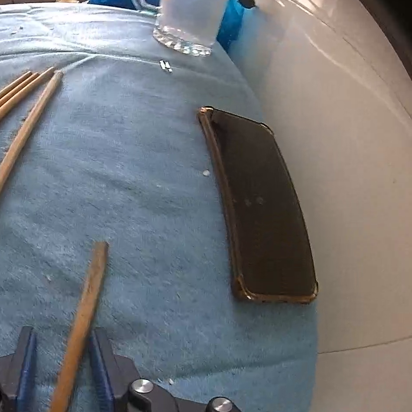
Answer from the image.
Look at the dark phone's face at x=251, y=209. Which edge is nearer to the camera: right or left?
the left edge

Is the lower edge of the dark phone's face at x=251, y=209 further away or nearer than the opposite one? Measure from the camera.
nearer

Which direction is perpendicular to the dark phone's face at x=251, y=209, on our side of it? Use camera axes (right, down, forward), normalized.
[0.41, -0.49, -0.77]

